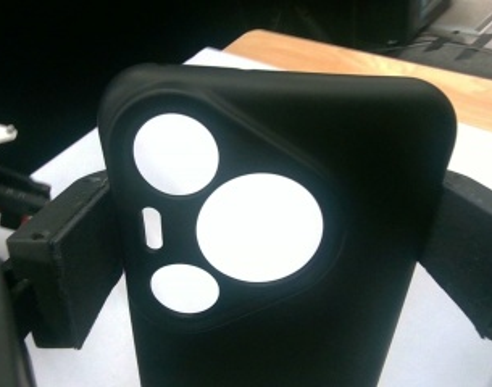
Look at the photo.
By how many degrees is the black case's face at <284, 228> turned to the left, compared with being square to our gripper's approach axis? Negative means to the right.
1
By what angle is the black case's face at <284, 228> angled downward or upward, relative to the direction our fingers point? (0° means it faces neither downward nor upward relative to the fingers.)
2 deg downward
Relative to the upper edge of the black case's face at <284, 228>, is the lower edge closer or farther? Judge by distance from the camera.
farther
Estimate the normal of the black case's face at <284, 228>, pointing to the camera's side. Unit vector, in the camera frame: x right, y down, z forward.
[-0.01, 0.33, -0.94]
